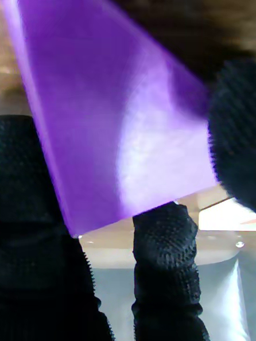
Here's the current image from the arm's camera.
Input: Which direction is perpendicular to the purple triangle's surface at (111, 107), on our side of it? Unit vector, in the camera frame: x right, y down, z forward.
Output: x=0.37, y=0.69, z=-0.62
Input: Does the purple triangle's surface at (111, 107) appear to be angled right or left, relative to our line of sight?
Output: Right.
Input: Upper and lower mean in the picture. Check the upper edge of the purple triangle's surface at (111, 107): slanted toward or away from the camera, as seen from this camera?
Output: Toward.
